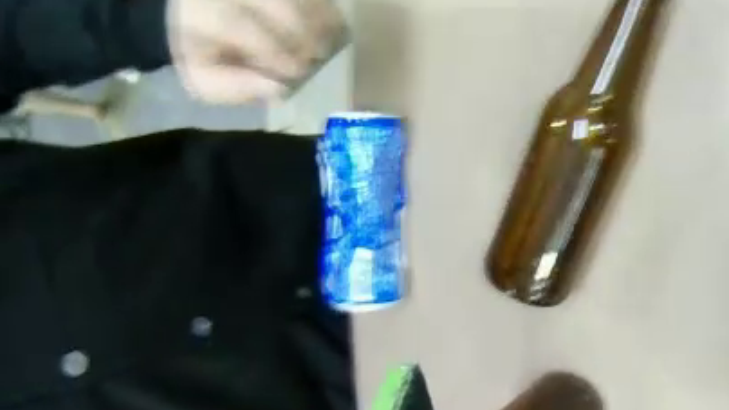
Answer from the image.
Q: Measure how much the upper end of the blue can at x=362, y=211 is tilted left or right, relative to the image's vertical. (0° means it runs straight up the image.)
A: left by 2°
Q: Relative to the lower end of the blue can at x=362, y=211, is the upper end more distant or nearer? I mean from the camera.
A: nearer
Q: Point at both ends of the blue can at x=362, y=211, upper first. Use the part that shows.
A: x=360, y=112 and x=367, y=310
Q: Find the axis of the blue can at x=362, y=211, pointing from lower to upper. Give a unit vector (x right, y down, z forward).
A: [-0.03, -0.99, -0.16]
